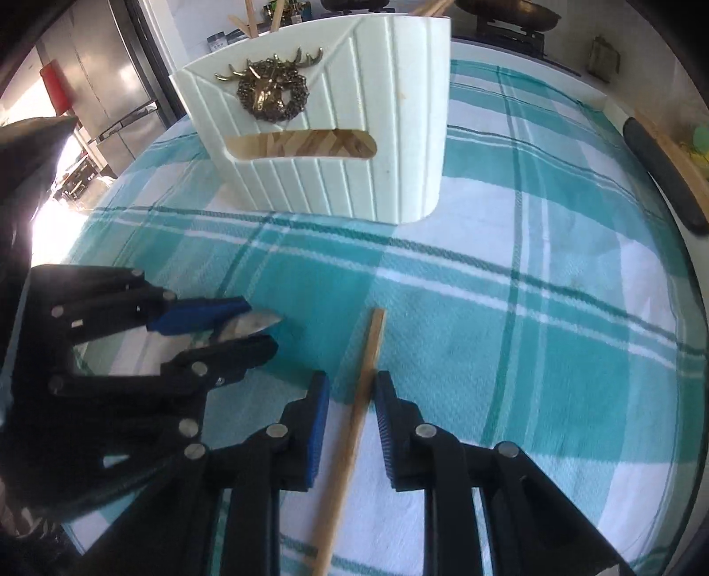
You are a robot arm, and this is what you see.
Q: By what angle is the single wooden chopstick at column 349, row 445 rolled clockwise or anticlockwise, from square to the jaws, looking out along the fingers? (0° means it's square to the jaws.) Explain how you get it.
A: Ends: upper column 381, row 308; lower column 310, row 575
Axis, lower to upper (right, down, forward): [0.23, -0.86, 0.46]
Fingers: [-0.02, -0.19, 0.98]
Result: clockwise by 18°
